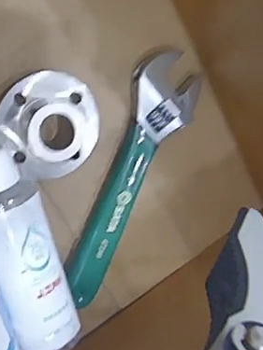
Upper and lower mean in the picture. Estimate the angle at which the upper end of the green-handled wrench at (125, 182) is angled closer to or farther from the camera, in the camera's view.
4 degrees closer.
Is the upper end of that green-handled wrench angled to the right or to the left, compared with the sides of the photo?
Right.
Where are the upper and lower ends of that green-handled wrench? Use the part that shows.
(183, 52) and (69, 302)
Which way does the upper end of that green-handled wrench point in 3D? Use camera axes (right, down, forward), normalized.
(0.40, -0.91, -0.04)
